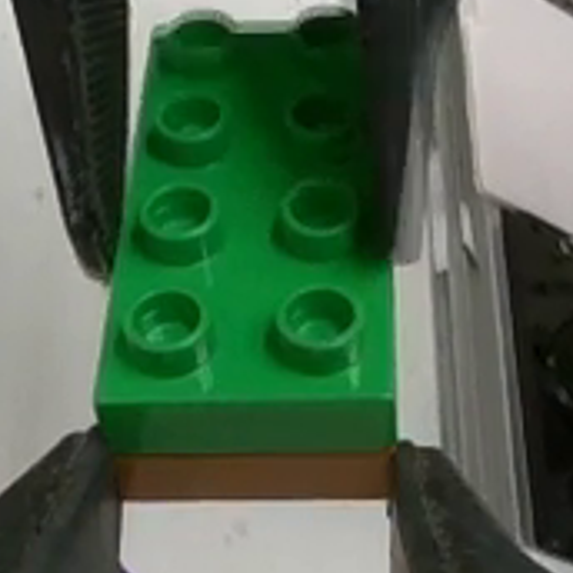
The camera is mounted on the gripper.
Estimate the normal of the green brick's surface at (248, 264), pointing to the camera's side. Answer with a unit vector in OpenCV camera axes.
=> [-0.08, -0.66, -0.75]
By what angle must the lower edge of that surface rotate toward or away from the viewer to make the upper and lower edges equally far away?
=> Turn it away from the viewer by 43 deg.
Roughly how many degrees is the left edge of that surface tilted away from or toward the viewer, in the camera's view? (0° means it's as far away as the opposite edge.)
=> Away by 8 deg.
